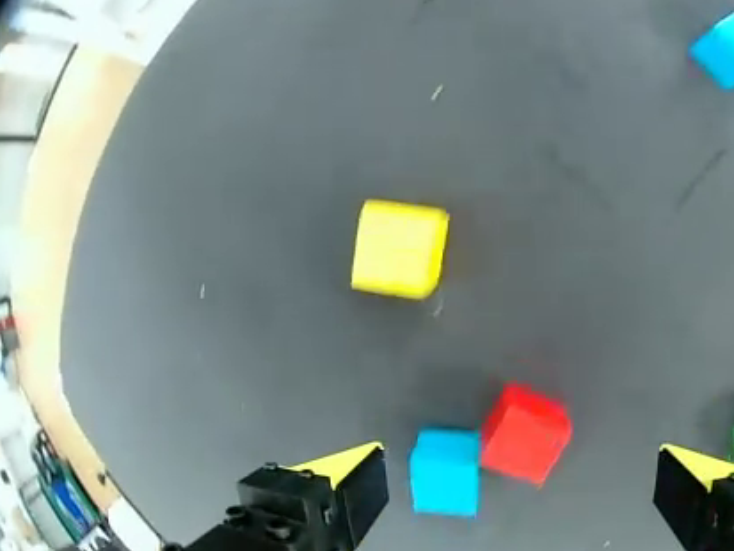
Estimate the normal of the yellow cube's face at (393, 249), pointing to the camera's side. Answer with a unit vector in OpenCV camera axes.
(-0.33, 0.08, -0.94)
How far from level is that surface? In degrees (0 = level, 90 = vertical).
1°
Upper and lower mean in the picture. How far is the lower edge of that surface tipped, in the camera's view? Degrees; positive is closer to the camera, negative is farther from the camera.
-1
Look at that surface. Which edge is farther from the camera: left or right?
the left edge
